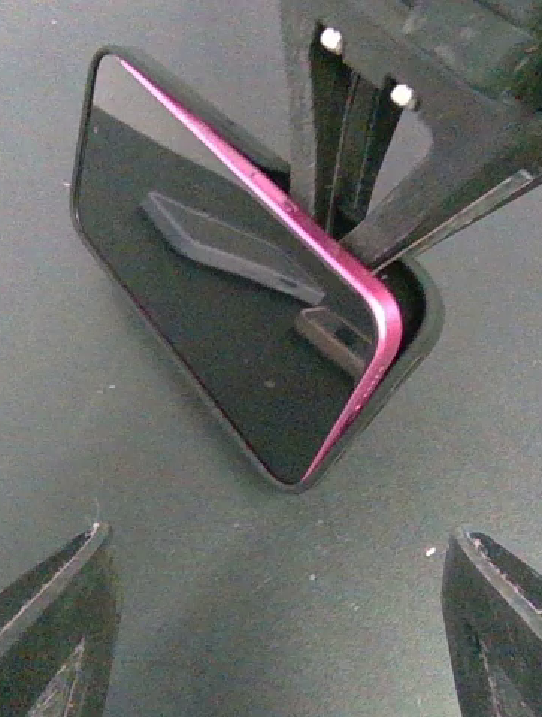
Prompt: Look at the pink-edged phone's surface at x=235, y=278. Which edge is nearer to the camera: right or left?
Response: the right edge

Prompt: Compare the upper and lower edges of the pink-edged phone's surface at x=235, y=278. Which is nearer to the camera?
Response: the upper edge

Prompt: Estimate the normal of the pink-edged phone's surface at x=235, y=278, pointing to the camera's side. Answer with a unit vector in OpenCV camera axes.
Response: [-0.74, 0.28, -0.61]

